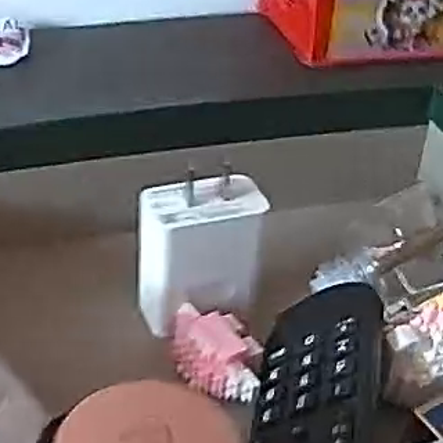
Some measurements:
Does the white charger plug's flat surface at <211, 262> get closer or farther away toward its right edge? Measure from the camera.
farther away

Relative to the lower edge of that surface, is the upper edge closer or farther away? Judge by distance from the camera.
closer

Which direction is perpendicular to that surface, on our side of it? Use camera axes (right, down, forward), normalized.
[0.33, 0.51, -0.80]

